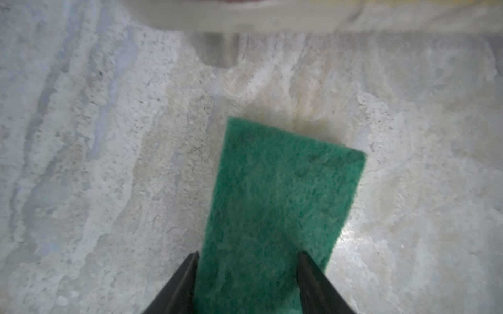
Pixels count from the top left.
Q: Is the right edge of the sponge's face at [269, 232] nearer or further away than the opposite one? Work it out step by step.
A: Normal (right, down, forward): [0.14, 0.06, -0.99]
Result: further away
